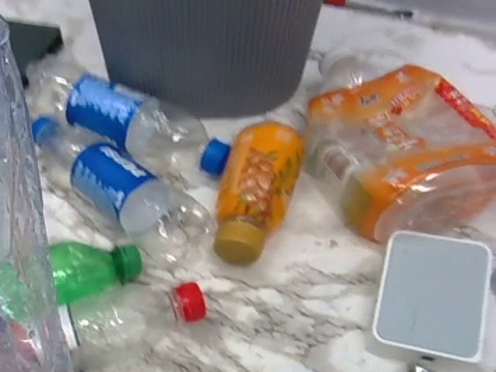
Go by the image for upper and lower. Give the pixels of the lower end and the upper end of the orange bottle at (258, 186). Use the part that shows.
(229, 262) and (289, 103)

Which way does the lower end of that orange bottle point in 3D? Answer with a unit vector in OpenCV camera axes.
(-0.28, 0.84, -0.46)

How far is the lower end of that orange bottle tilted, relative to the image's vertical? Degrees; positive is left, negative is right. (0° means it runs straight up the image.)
21

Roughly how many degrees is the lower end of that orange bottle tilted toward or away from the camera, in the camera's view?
toward by 28°

